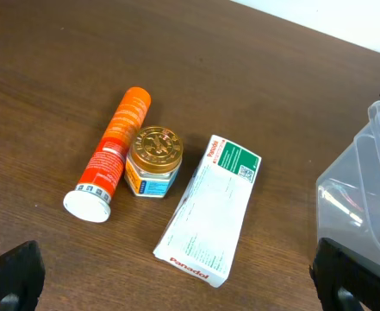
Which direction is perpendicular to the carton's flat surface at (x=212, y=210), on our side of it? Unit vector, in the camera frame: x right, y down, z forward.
x=0.24, y=-0.58, z=-0.78
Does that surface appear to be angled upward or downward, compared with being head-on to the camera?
up
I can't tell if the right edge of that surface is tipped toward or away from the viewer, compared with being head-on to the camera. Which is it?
away
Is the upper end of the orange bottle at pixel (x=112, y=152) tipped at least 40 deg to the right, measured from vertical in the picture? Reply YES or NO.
NO
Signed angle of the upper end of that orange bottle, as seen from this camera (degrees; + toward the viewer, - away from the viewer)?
-41
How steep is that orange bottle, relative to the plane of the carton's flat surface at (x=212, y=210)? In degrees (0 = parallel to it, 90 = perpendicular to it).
4 deg
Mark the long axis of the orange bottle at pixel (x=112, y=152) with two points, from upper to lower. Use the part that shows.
(x=141, y=88) and (x=82, y=219)
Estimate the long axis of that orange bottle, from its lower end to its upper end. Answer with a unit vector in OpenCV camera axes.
x=0.14, y=-0.72, z=0.67
